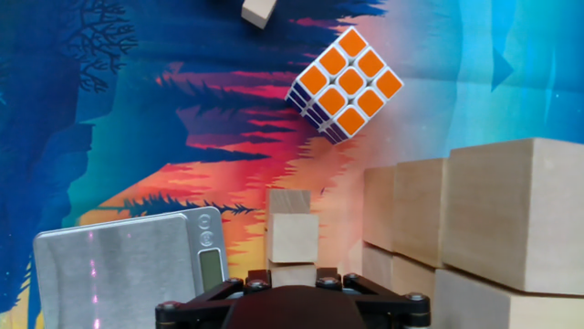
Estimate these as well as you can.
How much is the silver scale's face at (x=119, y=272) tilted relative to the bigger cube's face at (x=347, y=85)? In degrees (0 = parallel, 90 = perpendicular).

1°

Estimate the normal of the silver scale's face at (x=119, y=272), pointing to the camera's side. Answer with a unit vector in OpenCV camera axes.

x=0.16, y=-0.06, z=-0.99

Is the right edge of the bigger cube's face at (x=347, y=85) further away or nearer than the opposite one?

further away

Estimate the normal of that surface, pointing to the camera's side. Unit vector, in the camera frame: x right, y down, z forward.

x=0.15, y=-0.04, z=-0.99

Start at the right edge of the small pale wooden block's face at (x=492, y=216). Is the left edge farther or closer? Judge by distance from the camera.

farther

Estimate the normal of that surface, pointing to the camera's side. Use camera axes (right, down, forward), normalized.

x=-0.98, y=-0.09, z=-0.18

